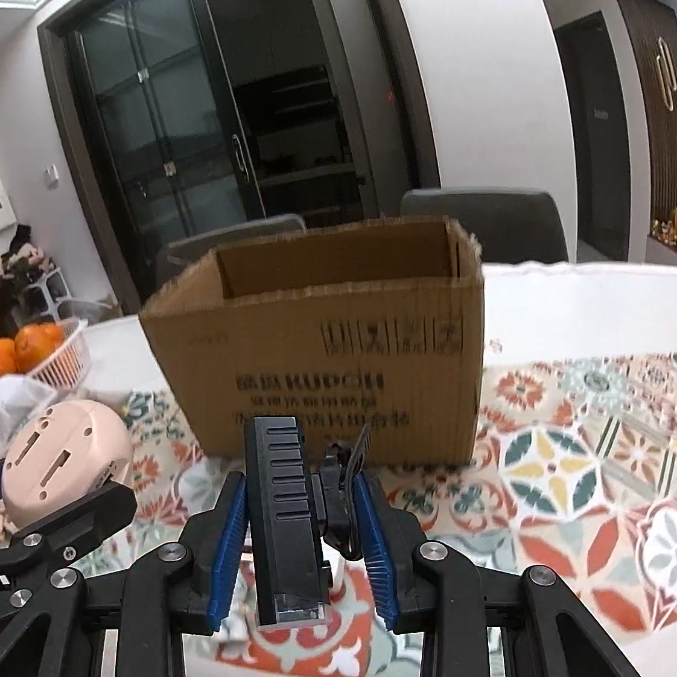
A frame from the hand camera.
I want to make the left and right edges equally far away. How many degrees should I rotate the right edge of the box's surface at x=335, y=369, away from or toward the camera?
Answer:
turn it away from the camera by 13°
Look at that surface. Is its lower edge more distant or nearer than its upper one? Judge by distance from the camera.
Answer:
more distant
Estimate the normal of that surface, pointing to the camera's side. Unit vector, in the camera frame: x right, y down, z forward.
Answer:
[-0.17, 0.53, -0.83]
